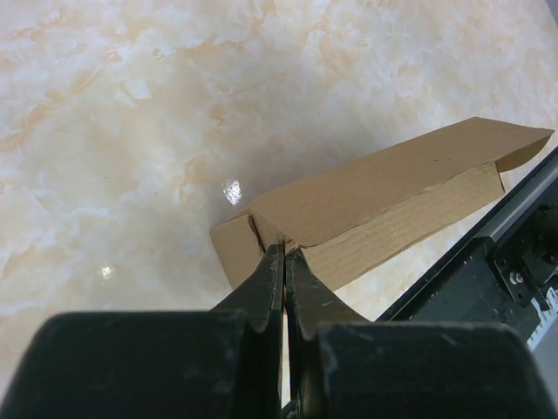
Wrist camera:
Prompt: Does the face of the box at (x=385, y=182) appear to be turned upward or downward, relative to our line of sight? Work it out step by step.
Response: Normal (right, down, forward): (-0.12, -0.87, -0.48)
Result: upward

